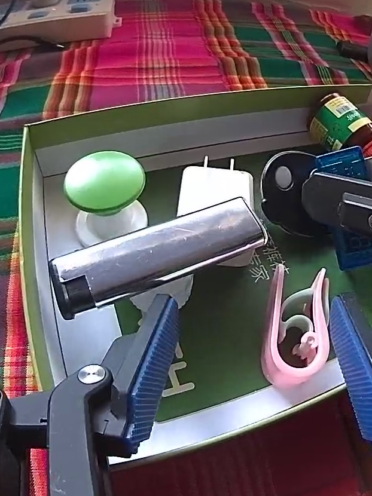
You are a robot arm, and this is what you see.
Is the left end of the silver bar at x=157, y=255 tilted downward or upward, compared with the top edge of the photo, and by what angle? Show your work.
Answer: Ends: left x=54, y=293; right x=260, y=216
Result: 21° down.
